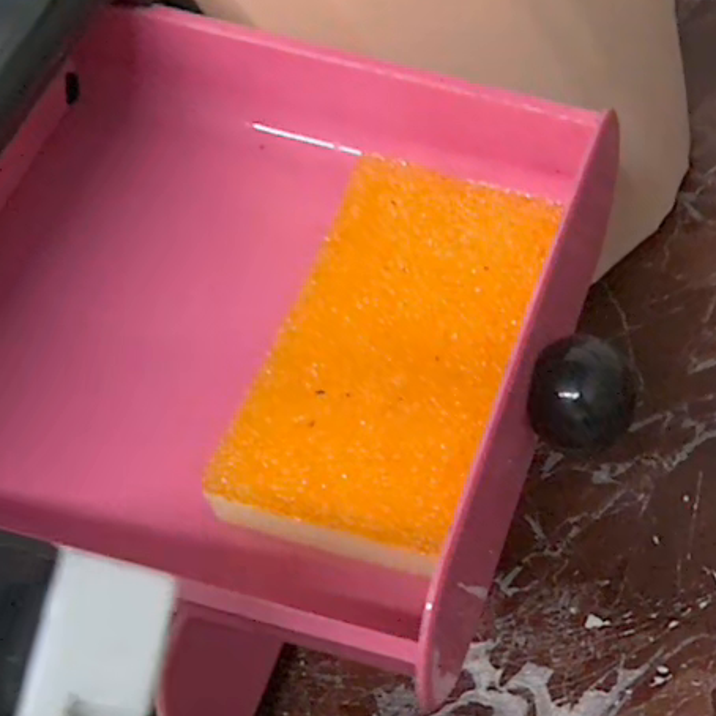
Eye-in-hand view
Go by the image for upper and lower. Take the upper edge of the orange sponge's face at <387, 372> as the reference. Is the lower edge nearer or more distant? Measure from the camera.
Nearer

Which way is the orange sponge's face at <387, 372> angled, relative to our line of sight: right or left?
Left

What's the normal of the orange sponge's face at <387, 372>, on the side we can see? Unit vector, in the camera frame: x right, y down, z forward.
x=-0.21, y=-0.63, z=-0.75

